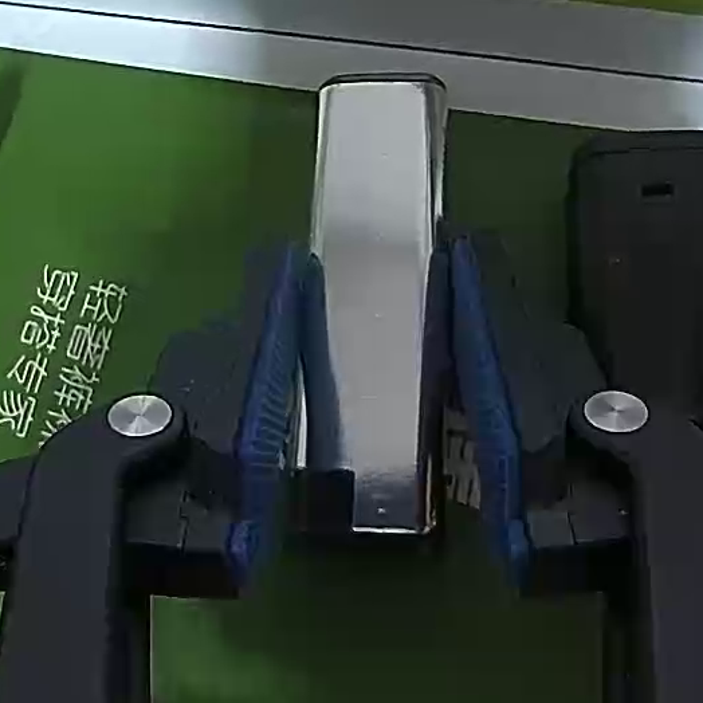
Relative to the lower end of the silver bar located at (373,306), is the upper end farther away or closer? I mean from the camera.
Farther away.

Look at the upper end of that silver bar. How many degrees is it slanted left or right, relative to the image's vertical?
3° right.

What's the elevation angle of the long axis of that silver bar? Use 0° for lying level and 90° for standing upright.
1°.

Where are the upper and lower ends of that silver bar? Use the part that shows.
(384,77) and (361,533)

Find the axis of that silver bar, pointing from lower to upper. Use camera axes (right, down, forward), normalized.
(0.06, -0.97, 0.23)

